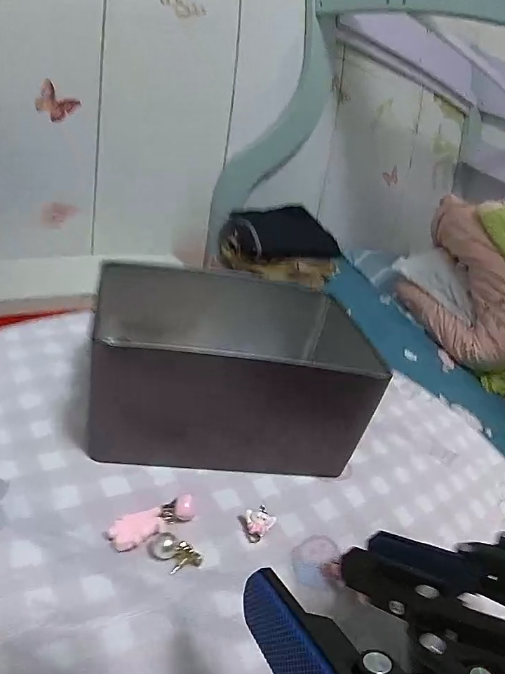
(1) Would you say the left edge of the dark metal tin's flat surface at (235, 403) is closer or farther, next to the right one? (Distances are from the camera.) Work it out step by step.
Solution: Normal (right, down, forward): x=0.22, y=0.50, z=-0.84
Result: Closer
